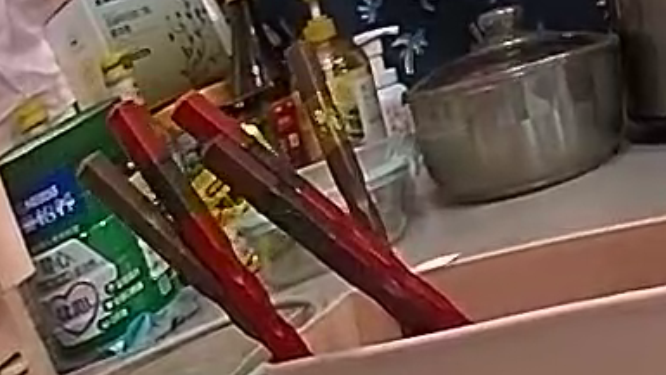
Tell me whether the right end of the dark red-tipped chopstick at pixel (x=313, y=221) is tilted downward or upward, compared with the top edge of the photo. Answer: downward
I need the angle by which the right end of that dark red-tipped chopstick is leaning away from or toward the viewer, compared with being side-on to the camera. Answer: 4 degrees away from the viewer
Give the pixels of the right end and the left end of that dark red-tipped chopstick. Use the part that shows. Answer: (x=454, y=337) and (x=174, y=106)
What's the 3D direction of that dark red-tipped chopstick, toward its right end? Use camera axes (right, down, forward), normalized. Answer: x=0.76, y=0.65, z=0.06
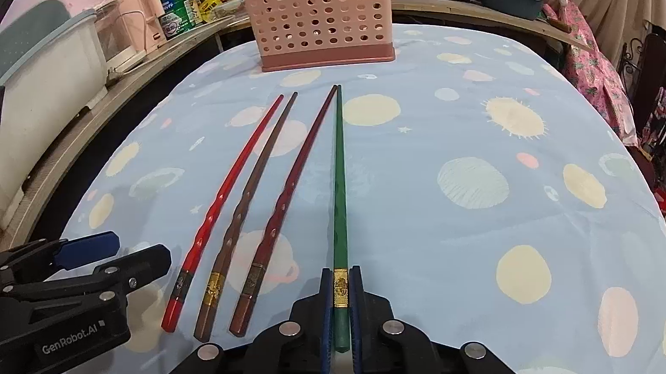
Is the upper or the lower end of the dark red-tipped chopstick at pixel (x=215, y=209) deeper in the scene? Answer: the upper end
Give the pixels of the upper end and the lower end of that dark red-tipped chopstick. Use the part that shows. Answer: (x=282, y=94) and (x=166, y=331)
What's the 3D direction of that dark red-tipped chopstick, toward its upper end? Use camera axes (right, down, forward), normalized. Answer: x=0.17, y=-0.74, z=0.65
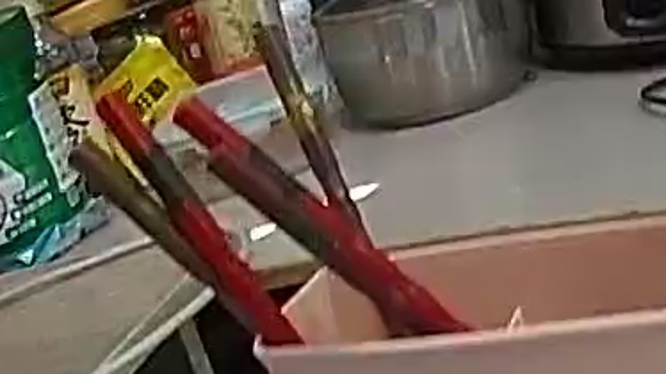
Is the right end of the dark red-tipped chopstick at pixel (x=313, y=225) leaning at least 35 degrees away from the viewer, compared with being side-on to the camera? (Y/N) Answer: N
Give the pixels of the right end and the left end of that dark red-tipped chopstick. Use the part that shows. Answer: (x=454, y=343) and (x=173, y=107)
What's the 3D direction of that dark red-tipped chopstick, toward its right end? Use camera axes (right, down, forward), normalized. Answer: x=0.73, y=0.64, z=0.23
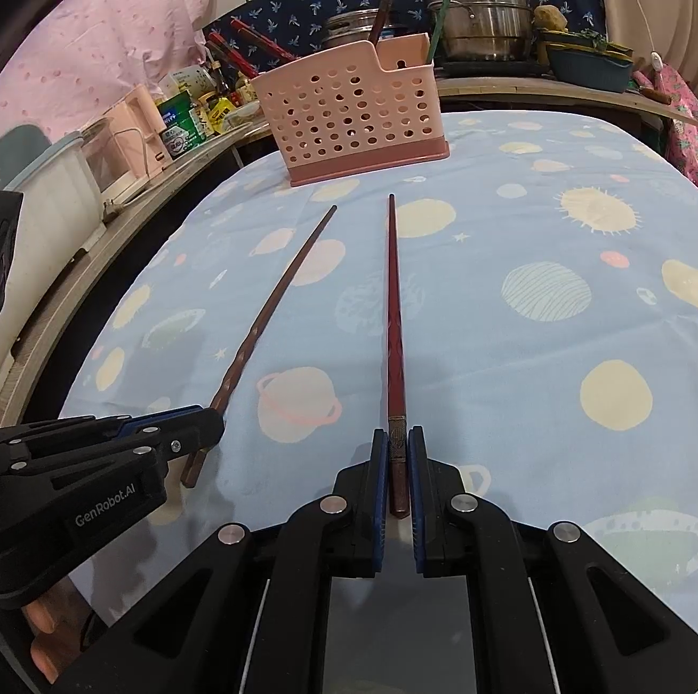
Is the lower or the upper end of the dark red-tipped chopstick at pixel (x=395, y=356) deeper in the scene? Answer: the upper end
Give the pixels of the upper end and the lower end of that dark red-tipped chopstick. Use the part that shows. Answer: (x=391, y=194) and (x=399, y=518)
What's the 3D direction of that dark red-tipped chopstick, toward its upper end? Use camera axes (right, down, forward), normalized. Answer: x=0.07, y=-0.76, z=0.64
